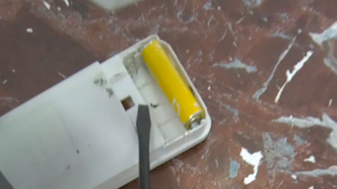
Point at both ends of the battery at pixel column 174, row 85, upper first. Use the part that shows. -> column 147, row 44 and column 198, row 123
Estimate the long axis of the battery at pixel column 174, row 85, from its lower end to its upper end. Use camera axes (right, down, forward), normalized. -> (-0.51, -0.66, 0.55)
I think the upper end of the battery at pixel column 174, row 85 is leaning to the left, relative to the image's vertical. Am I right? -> Yep.
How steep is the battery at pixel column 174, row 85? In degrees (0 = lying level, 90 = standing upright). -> 2 deg.
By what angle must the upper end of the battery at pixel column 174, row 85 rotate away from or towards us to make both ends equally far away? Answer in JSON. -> {"turn": "towards", "degrees": 34}
